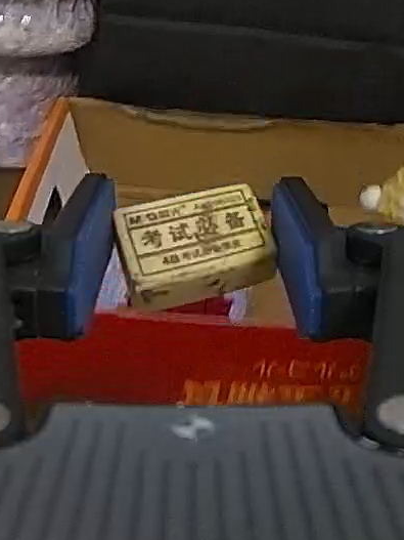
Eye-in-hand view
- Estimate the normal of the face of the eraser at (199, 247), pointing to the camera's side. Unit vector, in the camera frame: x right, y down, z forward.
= x=-0.02, y=-0.42, z=-0.91
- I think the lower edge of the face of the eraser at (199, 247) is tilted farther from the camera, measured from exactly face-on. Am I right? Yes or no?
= no
